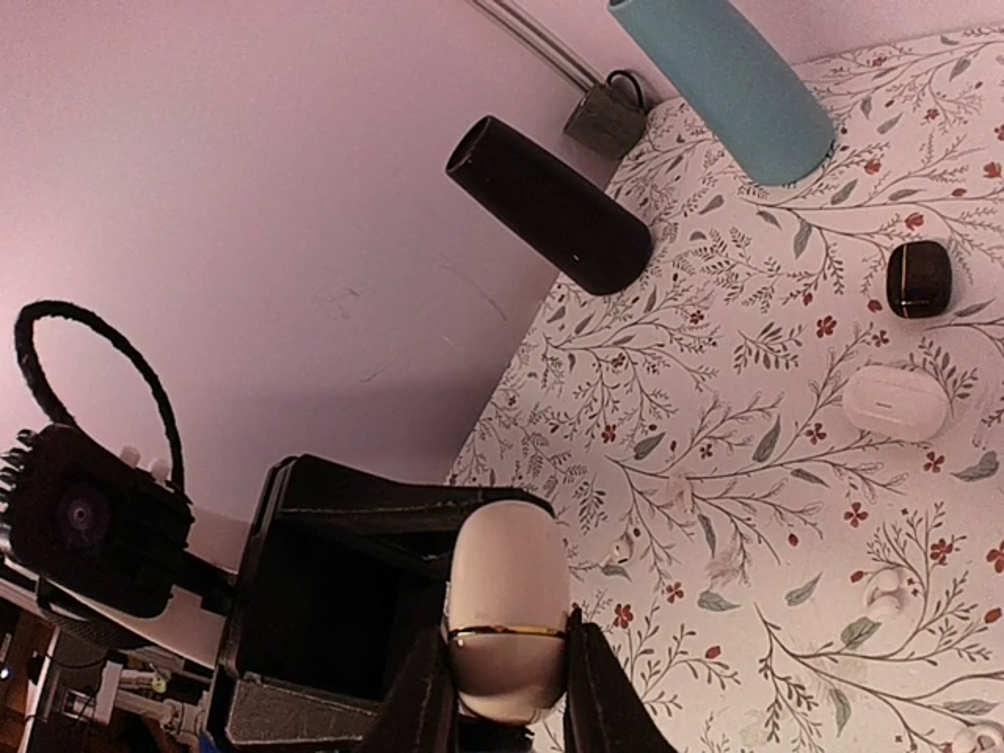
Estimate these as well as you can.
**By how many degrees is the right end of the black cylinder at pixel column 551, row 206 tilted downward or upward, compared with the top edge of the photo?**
39 degrees down

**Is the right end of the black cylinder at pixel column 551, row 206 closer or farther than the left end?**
farther

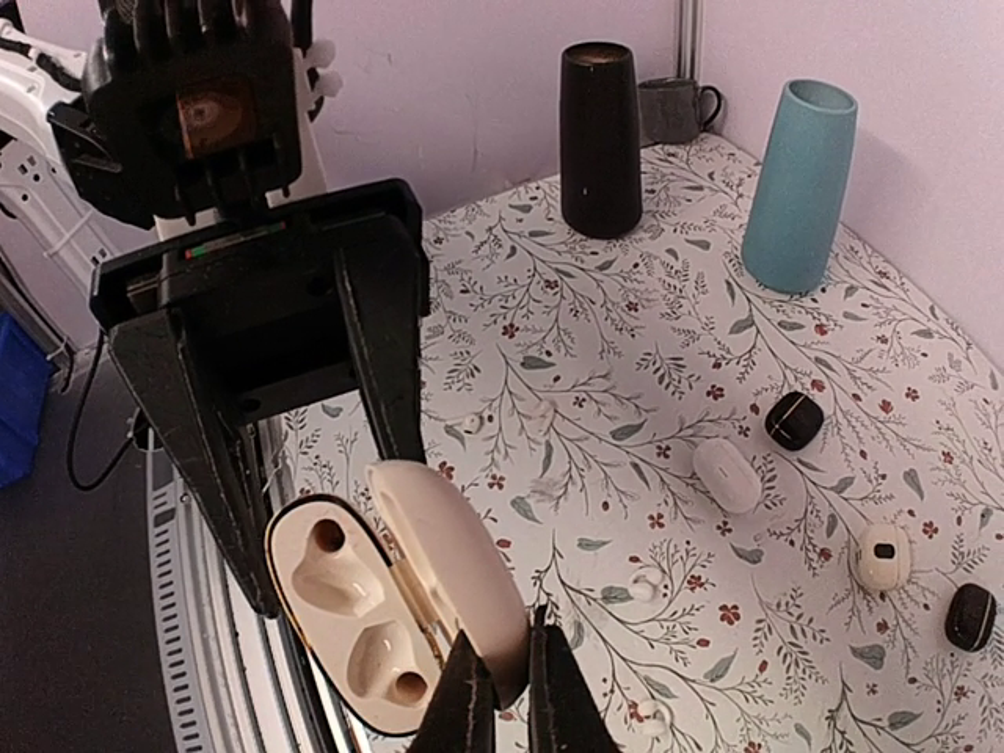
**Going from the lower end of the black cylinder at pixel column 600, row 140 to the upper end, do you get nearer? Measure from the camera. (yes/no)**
yes

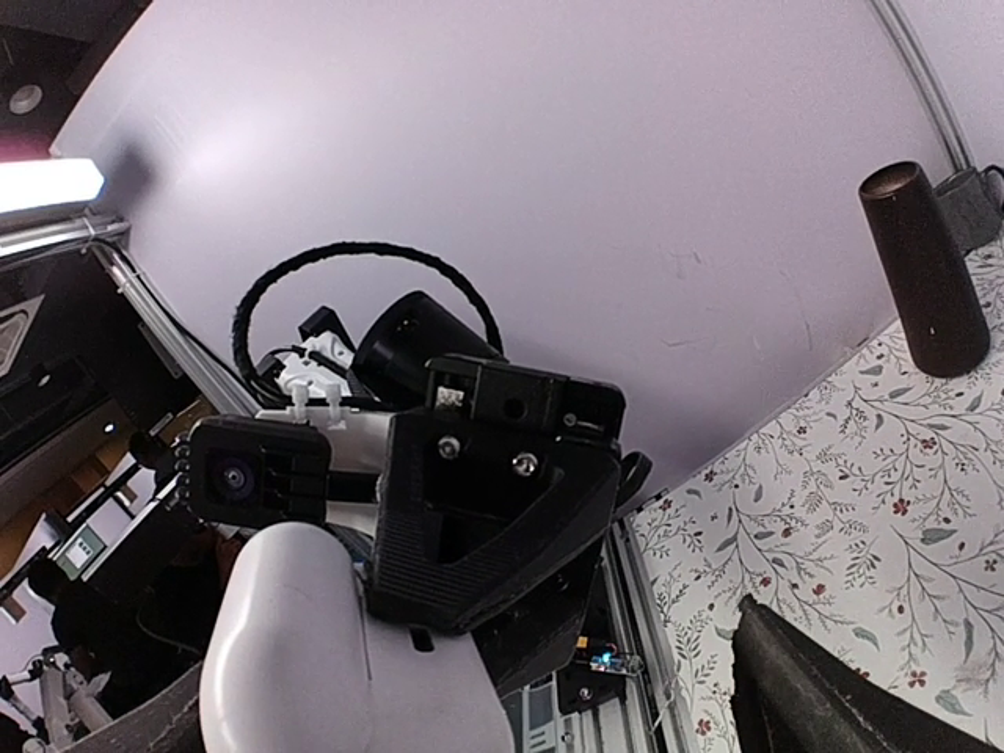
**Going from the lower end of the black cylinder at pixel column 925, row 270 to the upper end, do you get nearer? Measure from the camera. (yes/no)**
yes

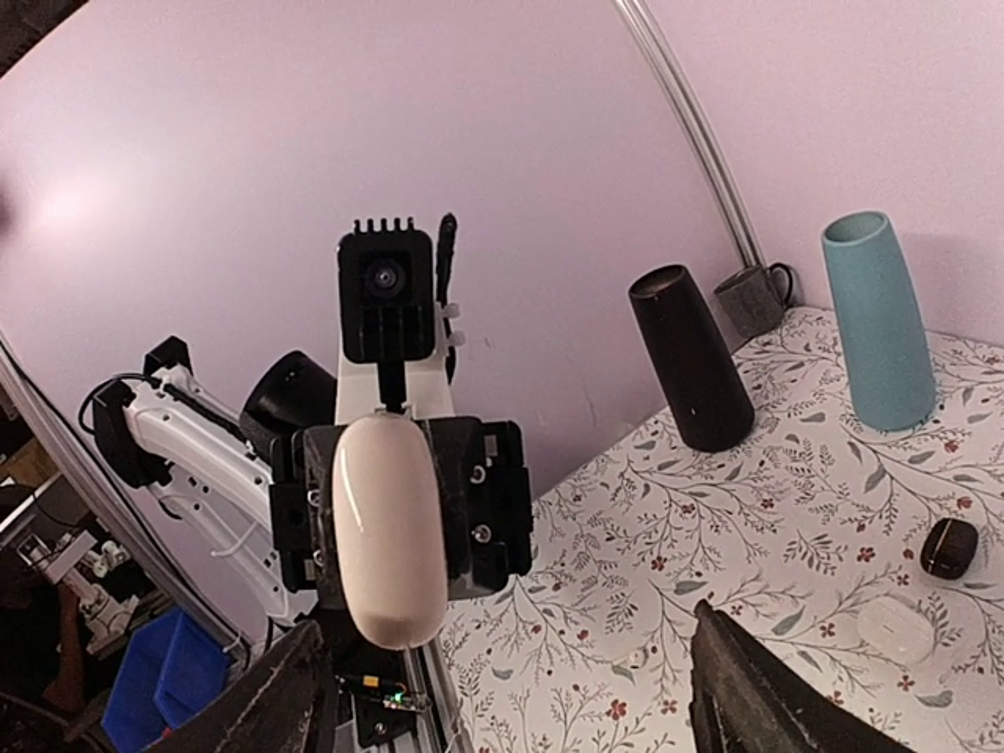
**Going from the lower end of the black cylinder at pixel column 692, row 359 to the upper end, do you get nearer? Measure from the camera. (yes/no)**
yes

